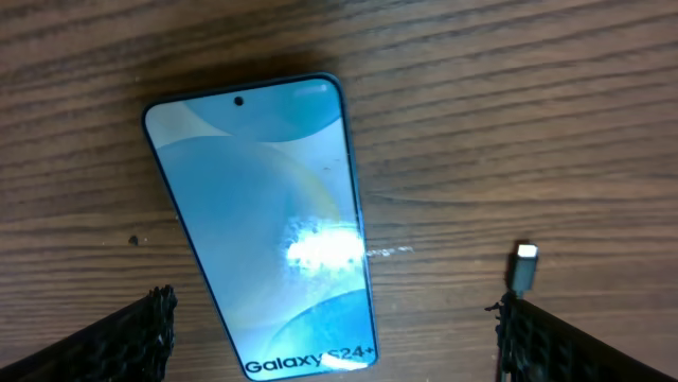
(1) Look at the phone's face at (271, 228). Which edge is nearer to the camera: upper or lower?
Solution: Upper.
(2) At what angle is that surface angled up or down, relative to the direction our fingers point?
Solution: 1° down.
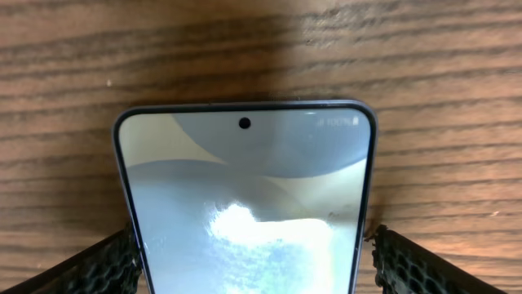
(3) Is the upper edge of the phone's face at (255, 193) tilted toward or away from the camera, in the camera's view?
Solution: Toward.
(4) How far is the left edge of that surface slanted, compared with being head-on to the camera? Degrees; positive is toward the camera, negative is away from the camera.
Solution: -1
